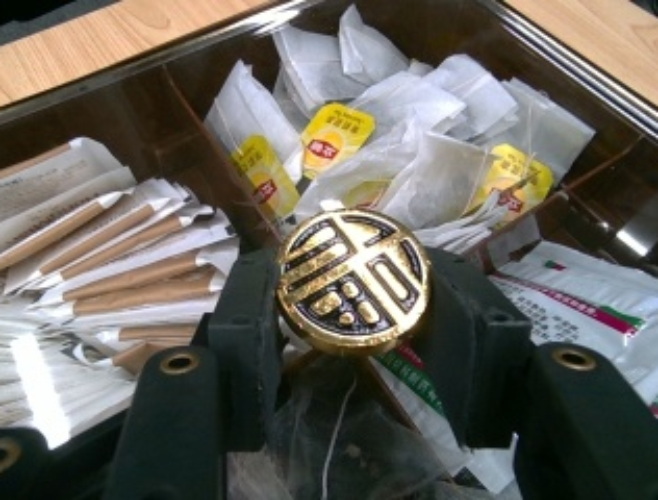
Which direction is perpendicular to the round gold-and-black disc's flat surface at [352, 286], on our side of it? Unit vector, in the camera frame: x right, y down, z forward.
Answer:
(-0.03, -0.53, -0.85)
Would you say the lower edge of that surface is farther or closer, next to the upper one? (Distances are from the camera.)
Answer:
Closer.
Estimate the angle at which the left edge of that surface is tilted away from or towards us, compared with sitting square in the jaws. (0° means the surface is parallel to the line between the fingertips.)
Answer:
Away by 4 deg.
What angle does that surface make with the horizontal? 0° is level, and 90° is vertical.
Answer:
3 deg.
